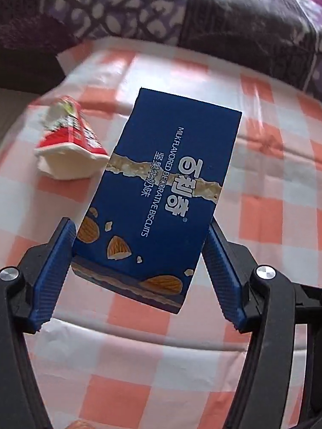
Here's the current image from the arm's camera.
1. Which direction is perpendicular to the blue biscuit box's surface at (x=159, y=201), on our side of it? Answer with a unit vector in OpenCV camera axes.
[-0.05, -0.17, -0.98]
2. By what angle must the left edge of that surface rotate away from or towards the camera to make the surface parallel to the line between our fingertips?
Turn it 9° towards the camera.
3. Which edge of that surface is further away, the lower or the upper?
Upper.
